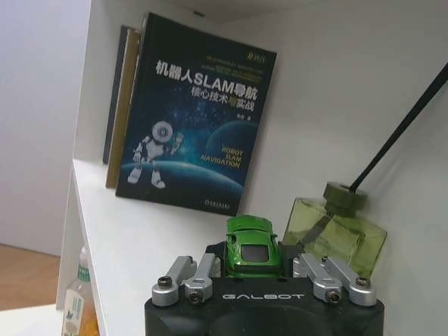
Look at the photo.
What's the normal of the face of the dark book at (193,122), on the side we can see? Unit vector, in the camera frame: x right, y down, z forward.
[0.13, 0.16, -0.98]

